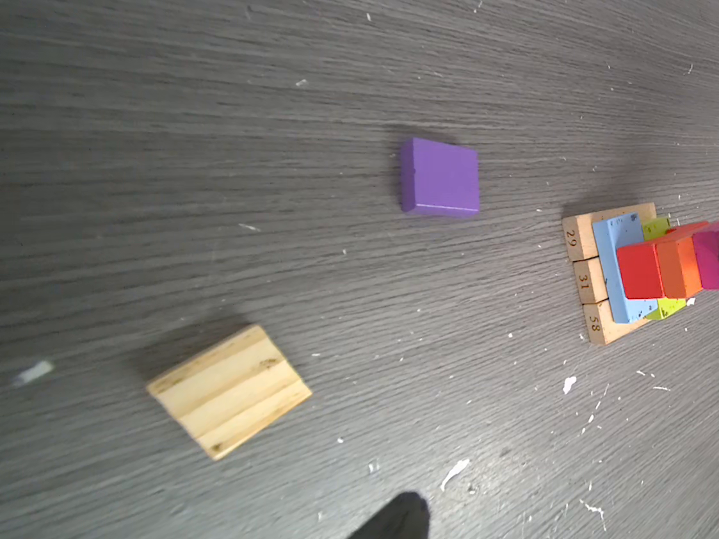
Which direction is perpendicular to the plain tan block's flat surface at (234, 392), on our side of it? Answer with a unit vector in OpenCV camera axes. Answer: x=0.23, y=-0.07, z=-0.97
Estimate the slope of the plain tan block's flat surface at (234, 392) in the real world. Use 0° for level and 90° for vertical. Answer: 1°
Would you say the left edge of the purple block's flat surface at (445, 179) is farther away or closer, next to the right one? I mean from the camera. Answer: closer
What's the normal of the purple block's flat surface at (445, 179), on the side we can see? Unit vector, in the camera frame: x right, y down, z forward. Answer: x=0.25, y=-0.06, z=-0.97
